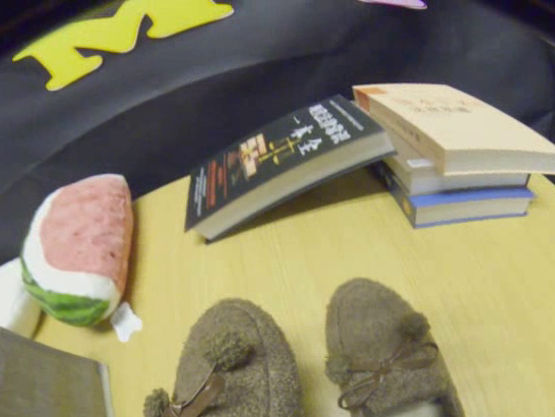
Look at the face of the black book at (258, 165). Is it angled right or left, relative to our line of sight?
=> left
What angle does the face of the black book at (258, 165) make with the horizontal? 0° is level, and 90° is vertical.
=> 18 deg
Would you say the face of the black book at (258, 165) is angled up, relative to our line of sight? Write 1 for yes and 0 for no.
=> 1
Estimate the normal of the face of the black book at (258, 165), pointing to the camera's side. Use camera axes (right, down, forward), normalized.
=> (-0.56, -0.58, -0.59)
